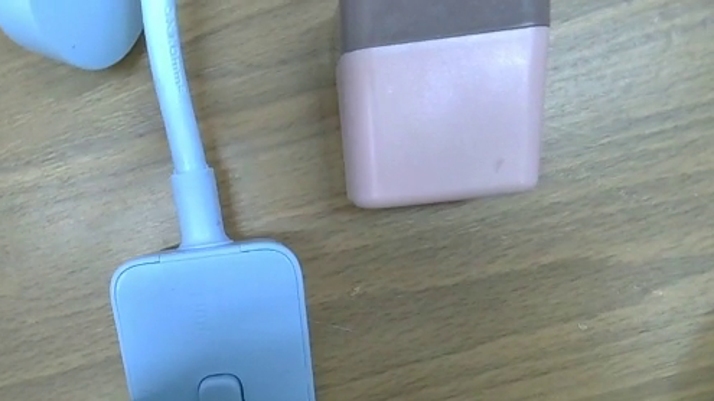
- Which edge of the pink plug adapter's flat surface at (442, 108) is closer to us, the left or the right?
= left
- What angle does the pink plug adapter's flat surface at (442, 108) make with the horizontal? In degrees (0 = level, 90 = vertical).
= 3°
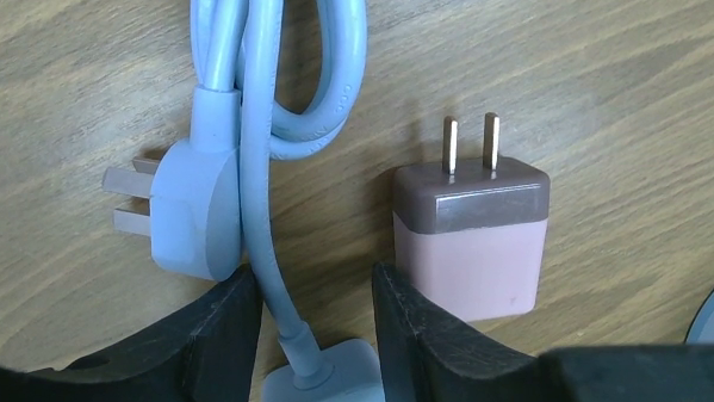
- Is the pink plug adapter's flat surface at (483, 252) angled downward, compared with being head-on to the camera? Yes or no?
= yes
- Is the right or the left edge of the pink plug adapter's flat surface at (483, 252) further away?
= right
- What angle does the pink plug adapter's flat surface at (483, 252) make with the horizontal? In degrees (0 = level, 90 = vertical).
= 3°
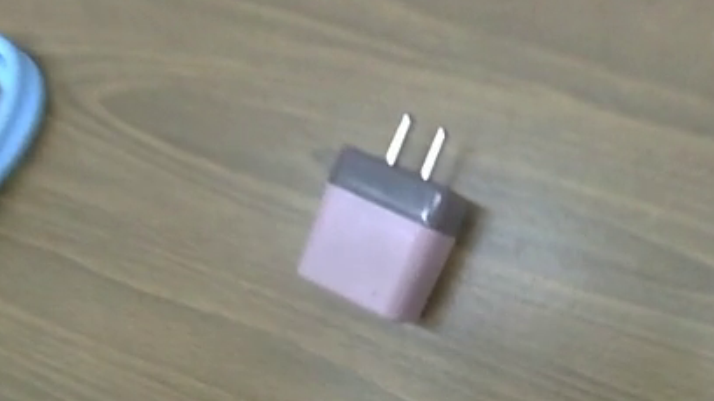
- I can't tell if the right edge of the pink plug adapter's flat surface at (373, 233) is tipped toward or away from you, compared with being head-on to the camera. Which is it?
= toward
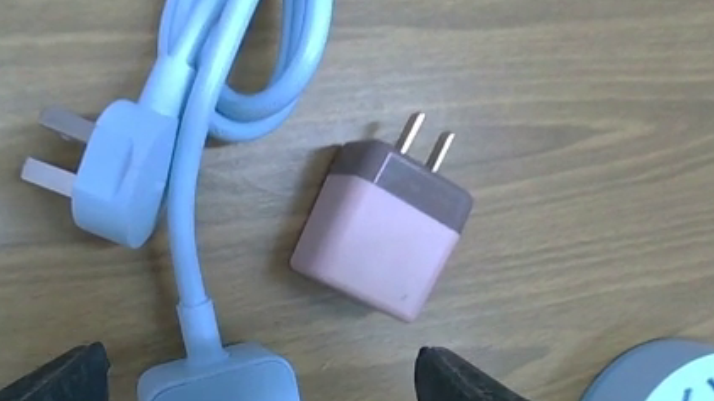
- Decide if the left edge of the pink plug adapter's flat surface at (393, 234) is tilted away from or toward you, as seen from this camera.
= toward
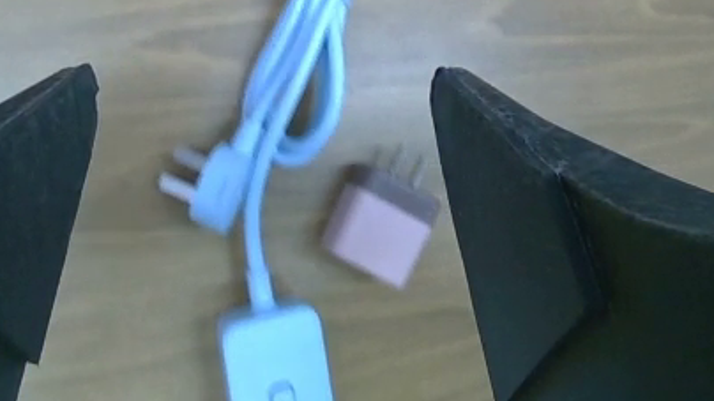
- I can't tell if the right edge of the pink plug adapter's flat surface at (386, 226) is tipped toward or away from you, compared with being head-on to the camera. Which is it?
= away
